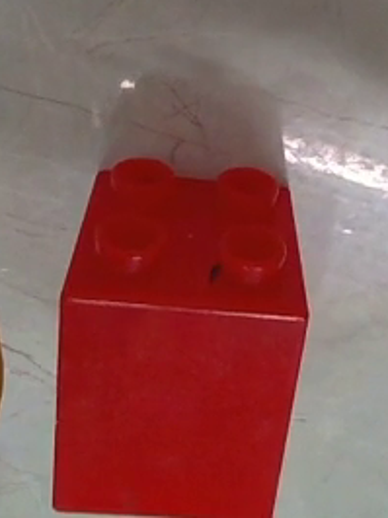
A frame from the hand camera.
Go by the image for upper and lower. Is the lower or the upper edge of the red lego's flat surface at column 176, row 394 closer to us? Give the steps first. Normal (right, down, forward): [-0.03, 0.57, -0.82]
Result: the upper edge
